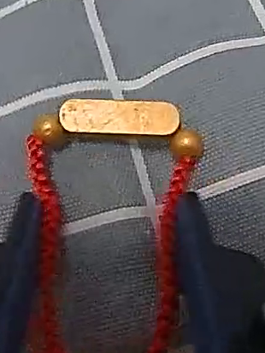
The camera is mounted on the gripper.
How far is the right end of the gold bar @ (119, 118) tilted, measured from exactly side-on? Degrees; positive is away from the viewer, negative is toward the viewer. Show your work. Ends: right (180, 120); left (59, 115)
Axis, left to right (right, down, forward): x=1.00, y=0.04, z=-0.02
Result: -3
